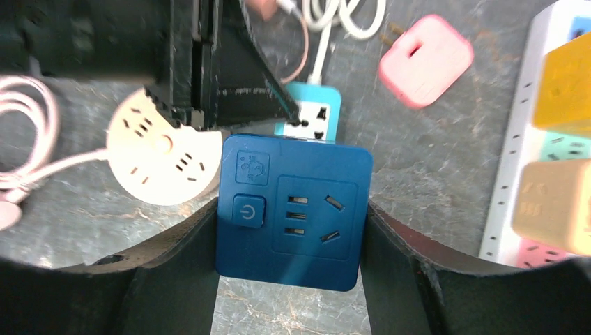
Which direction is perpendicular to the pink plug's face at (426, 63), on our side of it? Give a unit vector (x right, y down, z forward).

x=-0.08, y=-0.01, z=-1.00

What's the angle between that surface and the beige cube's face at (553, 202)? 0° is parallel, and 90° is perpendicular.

88°.

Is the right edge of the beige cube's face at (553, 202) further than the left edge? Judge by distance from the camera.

No.

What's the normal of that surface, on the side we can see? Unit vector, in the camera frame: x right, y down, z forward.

x=-0.97, y=-0.20, z=0.12

